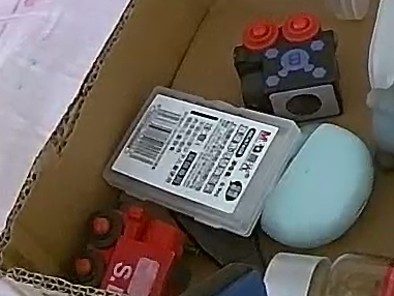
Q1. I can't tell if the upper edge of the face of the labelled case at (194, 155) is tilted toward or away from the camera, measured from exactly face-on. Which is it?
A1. Away

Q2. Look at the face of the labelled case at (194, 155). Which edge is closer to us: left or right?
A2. Right

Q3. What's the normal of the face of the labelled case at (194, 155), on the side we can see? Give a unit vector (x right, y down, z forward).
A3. [-0.45, -0.53, -0.72]

